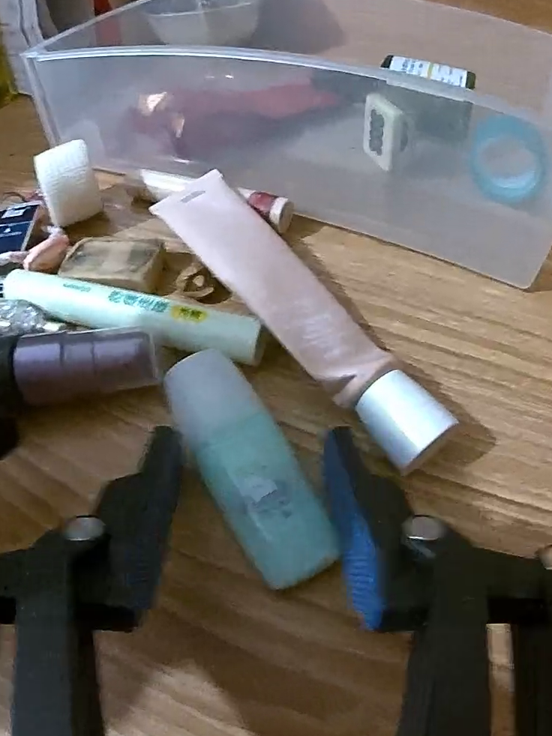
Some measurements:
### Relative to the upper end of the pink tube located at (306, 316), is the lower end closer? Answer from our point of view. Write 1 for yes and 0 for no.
1

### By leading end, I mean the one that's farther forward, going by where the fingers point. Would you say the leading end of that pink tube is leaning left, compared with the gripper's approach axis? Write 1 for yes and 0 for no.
1

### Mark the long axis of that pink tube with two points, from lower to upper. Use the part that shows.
(430, 454) and (176, 182)

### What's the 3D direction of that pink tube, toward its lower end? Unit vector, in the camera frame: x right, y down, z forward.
(0.54, 0.68, -0.49)

